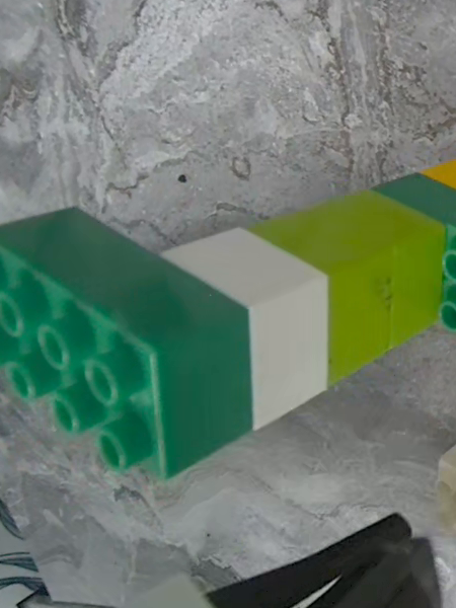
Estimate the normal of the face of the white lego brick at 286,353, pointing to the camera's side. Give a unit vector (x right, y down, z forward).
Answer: (0.52, 0.32, -0.79)
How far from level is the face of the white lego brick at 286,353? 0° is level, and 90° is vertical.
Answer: 87 degrees.
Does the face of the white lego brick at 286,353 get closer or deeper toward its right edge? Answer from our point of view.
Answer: Deeper.
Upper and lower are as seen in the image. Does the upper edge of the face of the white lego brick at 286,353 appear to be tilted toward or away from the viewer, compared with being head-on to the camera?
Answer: Toward.
